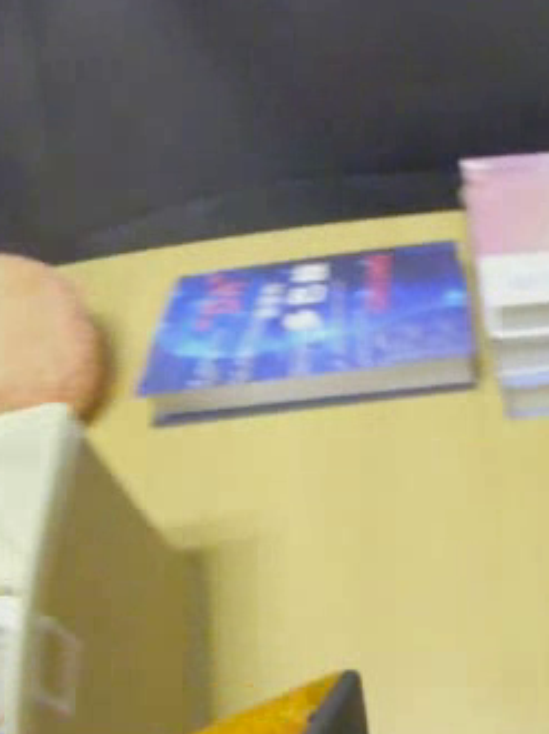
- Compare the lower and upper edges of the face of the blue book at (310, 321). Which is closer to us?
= Lower.
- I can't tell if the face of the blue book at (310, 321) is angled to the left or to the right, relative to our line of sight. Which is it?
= Left.
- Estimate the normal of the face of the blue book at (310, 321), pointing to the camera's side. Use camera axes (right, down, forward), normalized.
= x=-0.26, y=-0.71, z=-0.65
